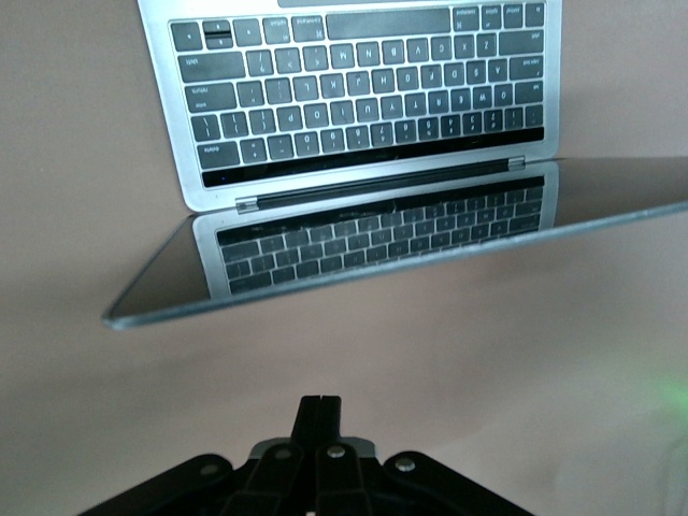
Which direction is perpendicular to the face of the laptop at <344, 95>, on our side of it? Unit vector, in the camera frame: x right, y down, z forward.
x=0.26, y=0.25, z=-0.93
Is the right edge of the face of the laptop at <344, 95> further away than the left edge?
yes
